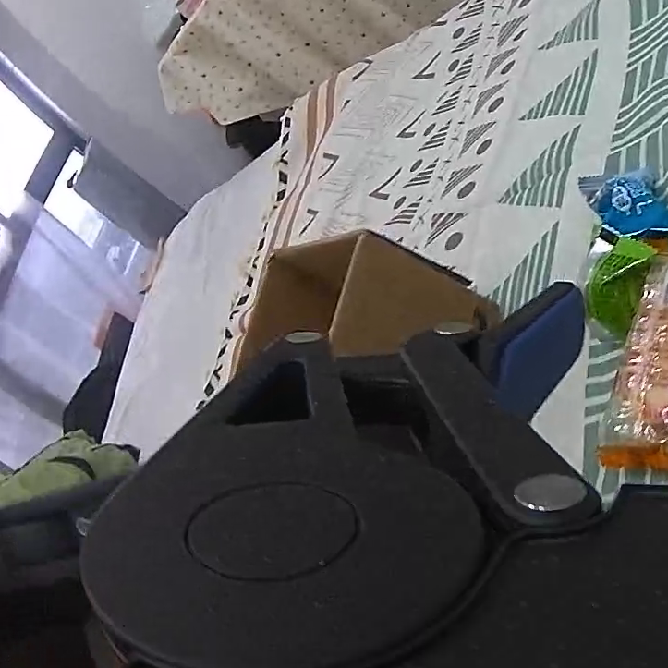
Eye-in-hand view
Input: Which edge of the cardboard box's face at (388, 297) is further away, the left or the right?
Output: Right
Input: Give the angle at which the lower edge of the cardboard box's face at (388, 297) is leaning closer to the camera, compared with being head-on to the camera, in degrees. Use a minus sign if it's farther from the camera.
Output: 6
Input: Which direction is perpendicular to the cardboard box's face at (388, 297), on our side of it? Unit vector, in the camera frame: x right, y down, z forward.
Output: [0.34, -0.05, -0.94]
